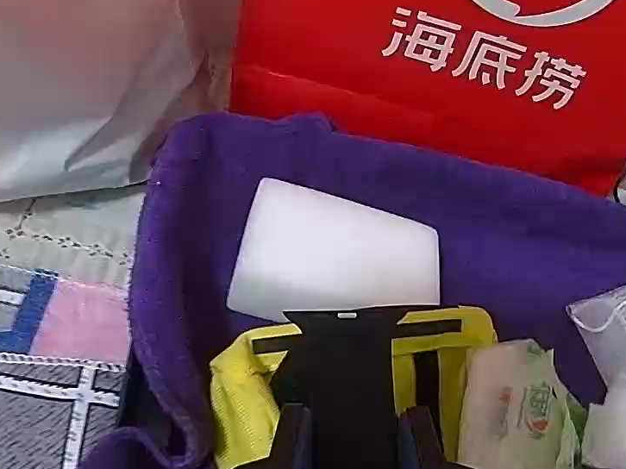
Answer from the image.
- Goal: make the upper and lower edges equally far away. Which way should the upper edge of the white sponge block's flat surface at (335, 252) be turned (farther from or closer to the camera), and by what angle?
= turn it closer to the camera by 37°
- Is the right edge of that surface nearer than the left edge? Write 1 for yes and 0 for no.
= 0
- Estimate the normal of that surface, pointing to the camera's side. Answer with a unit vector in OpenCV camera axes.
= [0.26, -0.60, -0.76]
